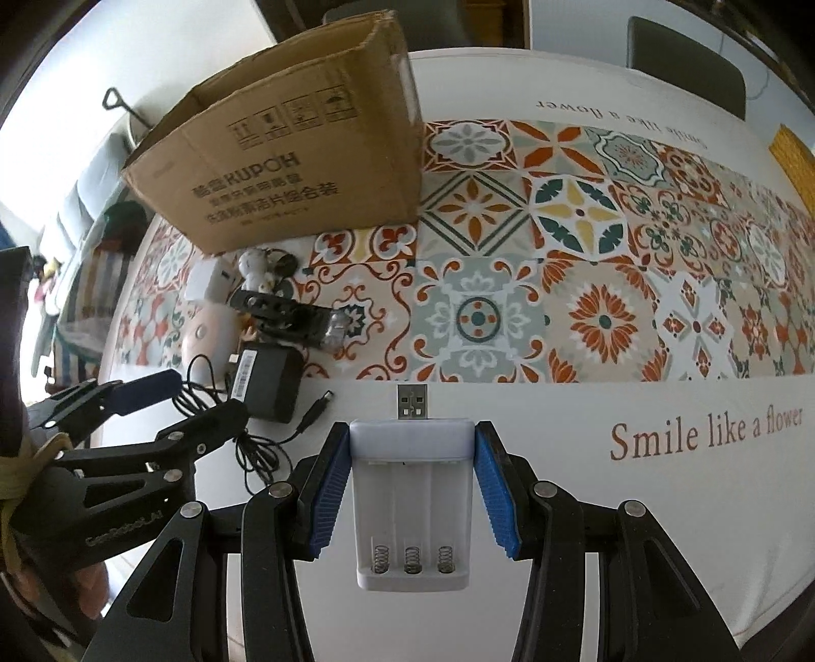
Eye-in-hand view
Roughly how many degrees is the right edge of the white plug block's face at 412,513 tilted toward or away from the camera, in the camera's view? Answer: toward the camera by 3 degrees
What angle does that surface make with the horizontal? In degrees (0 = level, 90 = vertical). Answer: 14 degrees
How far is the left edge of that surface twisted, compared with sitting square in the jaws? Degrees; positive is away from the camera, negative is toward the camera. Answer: 3
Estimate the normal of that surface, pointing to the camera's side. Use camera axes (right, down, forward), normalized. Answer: [-0.07, -0.17, -0.98]
